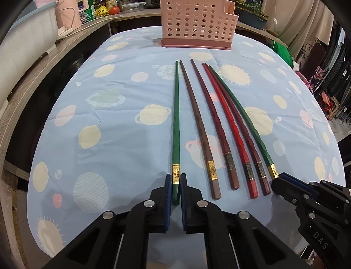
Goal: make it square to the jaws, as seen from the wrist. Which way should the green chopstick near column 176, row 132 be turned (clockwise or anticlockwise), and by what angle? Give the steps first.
Ends: upper column 176, row 60; lower column 175, row 205
Axis, lower to upper (right, down, forward): [0.01, -0.86, 0.52]
Fingers: [-0.01, -0.21, 0.98]
Result: Turn it anticlockwise by 1 degree.
